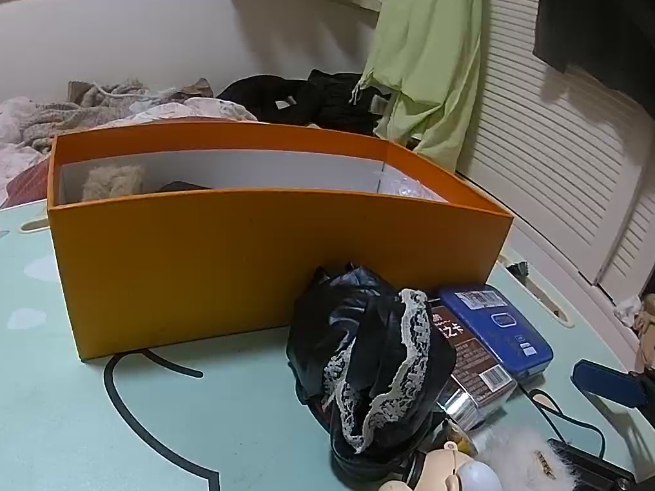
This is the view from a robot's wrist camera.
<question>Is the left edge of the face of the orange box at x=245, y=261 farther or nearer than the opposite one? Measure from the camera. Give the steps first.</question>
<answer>Normal (right, down, forward): x=0.46, y=0.53, z=-0.71
Result: nearer</answer>
